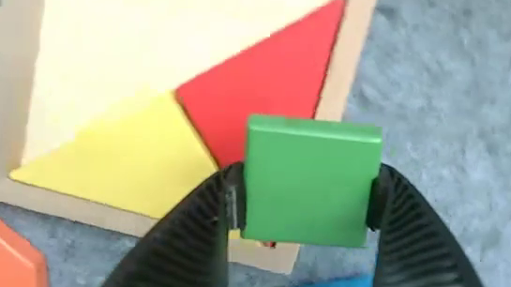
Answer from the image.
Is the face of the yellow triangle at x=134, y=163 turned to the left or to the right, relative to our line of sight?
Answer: To the left
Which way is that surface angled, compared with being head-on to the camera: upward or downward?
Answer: Downward
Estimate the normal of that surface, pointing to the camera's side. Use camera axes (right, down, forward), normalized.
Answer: x=-0.10, y=0.30, z=-0.95
